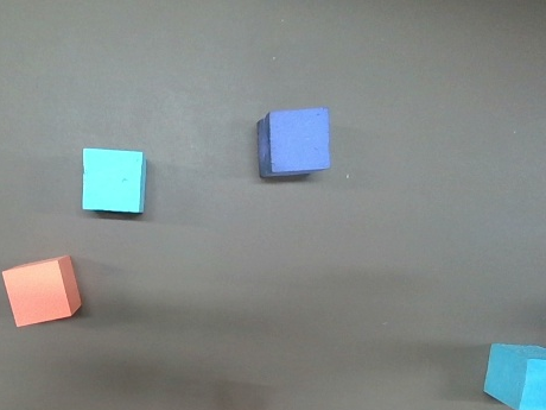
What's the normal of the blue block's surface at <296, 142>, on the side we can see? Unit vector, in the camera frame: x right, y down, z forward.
(0.16, 0.04, -0.99)
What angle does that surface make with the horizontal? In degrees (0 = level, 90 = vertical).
5 degrees
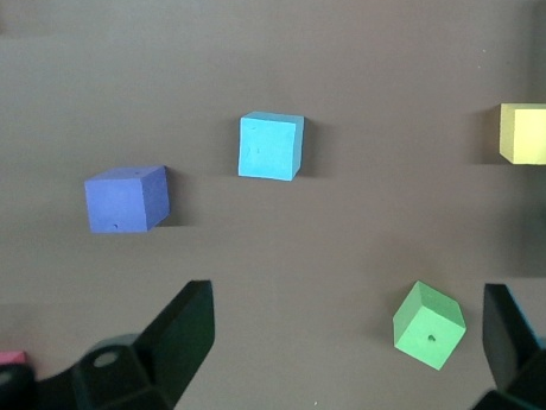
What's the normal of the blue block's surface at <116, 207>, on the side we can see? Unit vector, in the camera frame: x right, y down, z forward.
(-0.20, 0.30, -0.93)
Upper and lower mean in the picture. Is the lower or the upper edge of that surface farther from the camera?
Lower
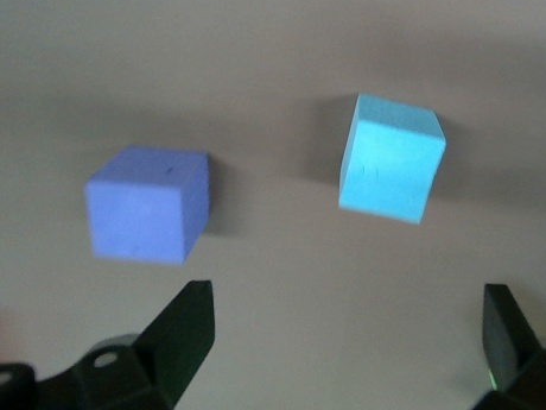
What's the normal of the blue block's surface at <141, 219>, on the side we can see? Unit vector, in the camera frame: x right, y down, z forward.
(-0.17, 0.50, -0.85)
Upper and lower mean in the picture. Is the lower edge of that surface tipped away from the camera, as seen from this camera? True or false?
True
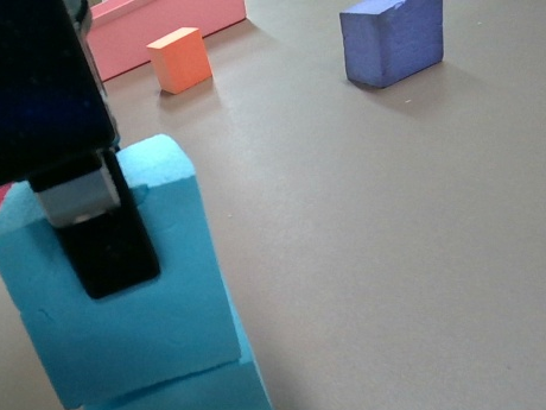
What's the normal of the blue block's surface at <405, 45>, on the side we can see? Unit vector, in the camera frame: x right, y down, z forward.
(0.39, 0.43, -0.81)
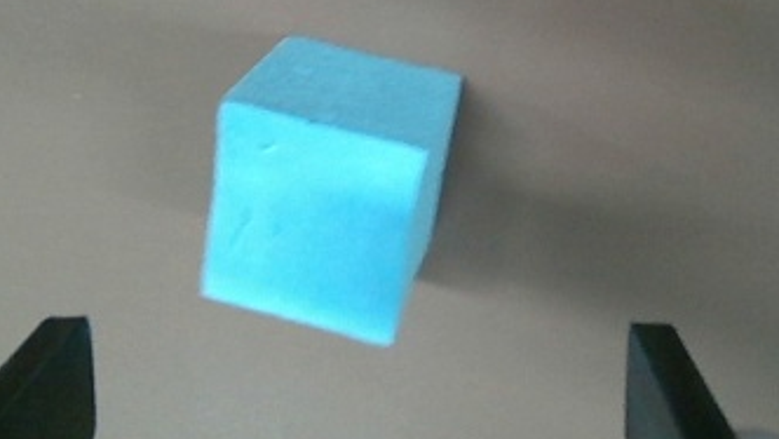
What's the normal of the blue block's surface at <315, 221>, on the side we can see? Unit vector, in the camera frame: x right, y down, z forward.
(-0.22, 0.46, -0.86)
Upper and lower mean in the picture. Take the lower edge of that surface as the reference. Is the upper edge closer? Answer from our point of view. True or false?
True
